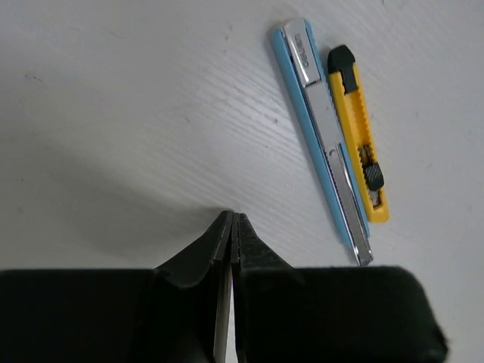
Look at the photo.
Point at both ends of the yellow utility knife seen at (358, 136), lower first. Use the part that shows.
(380, 222) and (336, 47)

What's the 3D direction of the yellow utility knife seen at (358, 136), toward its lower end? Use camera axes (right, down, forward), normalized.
(0.37, 0.87, 0.33)

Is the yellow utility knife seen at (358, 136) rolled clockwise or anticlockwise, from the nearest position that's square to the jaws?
anticlockwise

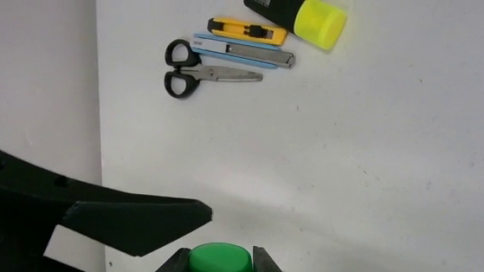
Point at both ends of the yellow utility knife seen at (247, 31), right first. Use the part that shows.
(286, 38) and (208, 24)

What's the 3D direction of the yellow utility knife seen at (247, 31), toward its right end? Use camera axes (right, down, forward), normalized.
(0.66, 0.31, -0.69)

